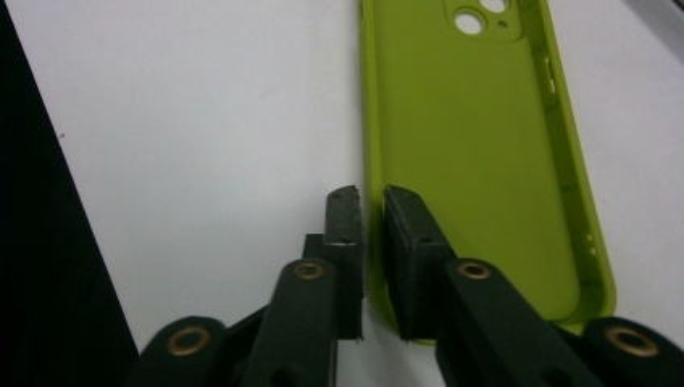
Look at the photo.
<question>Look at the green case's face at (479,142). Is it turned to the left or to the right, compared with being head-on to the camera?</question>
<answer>Right.</answer>
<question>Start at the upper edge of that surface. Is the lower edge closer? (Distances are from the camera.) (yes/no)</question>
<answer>Yes.</answer>
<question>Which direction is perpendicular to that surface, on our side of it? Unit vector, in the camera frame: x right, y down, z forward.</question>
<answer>[0.11, -0.25, -0.96]</answer>
